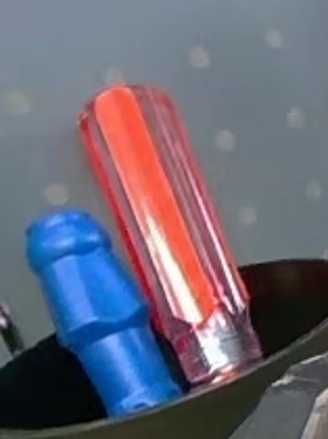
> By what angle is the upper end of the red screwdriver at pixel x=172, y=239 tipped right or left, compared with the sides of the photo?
22 degrees left
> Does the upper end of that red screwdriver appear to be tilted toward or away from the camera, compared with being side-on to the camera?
away
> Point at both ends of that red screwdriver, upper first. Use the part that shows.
x=110, y=87 and x=230, y=379
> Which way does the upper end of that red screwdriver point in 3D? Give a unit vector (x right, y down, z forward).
[-0.33, -0.93, 0.19]
